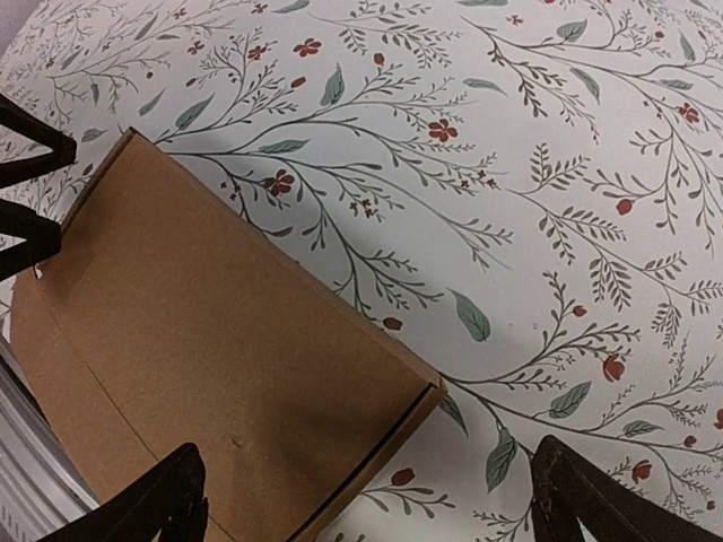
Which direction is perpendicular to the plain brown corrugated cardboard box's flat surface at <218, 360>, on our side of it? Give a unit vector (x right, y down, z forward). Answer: [-0.17, -0.20, -0.97]
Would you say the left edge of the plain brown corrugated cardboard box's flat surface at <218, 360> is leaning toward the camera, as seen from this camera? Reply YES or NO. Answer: NO
